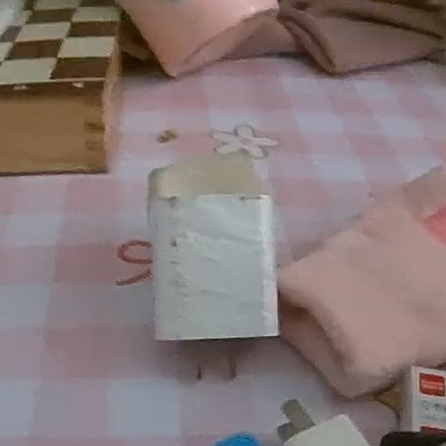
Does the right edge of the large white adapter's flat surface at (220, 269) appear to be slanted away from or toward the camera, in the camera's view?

away from the camera

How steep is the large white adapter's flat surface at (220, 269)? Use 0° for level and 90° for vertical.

45 degrees

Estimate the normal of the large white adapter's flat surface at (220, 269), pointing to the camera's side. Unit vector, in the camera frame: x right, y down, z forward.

(0.18, -0.14, -0.97)

